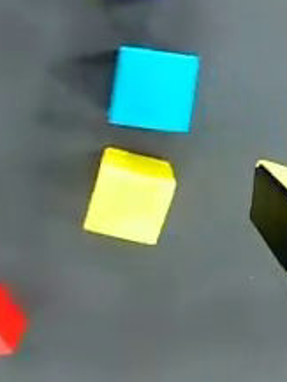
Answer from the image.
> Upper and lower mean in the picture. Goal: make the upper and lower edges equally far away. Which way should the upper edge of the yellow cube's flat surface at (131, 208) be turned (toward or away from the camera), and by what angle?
Turn it 21° away from the camera
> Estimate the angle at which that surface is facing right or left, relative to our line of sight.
2° right
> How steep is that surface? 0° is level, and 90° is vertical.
1°
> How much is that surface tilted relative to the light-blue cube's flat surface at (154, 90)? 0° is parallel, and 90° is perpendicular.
3°
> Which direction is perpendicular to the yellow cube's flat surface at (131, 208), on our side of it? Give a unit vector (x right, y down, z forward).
[0.06, 0.31, -0.95]
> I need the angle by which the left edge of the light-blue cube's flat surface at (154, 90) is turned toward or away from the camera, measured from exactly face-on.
6° toward
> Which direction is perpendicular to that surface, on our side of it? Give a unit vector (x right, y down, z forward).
[0.07, 0.36, -0.93]
